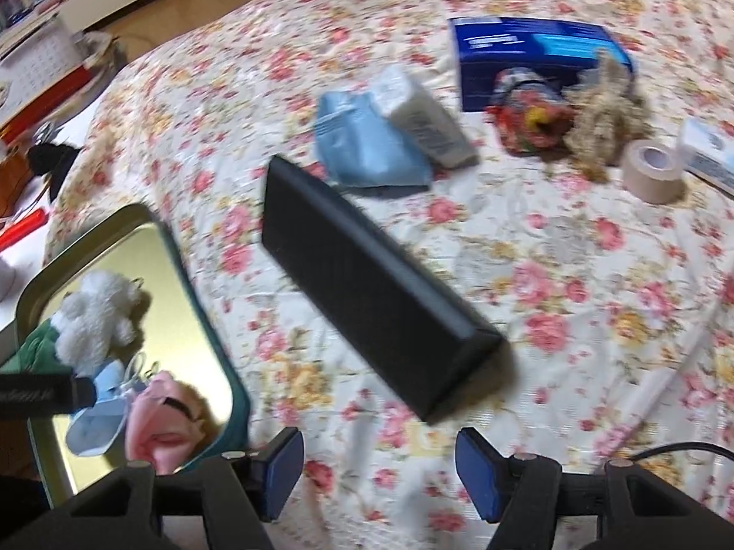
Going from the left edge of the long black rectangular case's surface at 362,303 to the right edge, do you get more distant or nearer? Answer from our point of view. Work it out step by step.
Normal (right, down, forward): [-0.75, 0.30, -0.59]
Result: nearer
